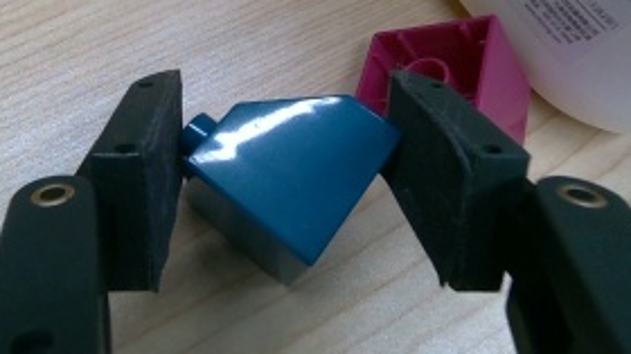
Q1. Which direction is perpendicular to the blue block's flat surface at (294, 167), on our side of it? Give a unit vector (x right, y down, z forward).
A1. [0.24, -0.31, -0.92]

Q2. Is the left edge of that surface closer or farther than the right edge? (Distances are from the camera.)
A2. closer

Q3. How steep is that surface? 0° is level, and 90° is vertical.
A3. 4 deg

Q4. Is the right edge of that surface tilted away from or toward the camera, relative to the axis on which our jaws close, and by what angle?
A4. 5 deg away

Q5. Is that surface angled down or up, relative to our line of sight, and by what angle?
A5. 19 deg up

